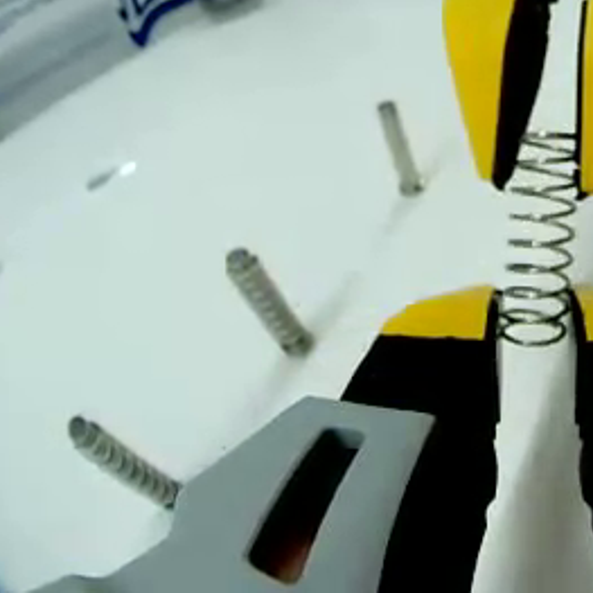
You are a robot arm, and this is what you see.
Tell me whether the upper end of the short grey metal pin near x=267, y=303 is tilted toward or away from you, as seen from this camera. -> Toward me
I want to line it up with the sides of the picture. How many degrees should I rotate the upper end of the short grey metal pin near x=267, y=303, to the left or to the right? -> Turn it to the right by 36 degrees
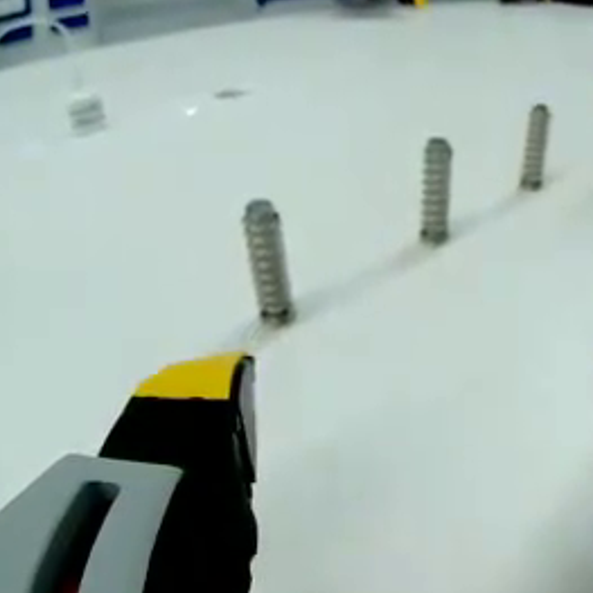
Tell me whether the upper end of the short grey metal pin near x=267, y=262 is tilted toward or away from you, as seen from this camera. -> Toward me
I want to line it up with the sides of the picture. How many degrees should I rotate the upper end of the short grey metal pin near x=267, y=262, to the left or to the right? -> Turn it to the right by 9 degrees
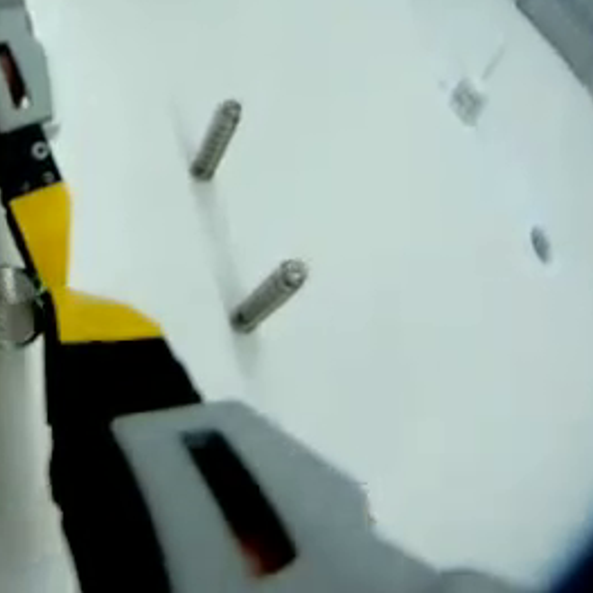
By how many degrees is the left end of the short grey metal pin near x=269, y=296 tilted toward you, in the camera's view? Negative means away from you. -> -53
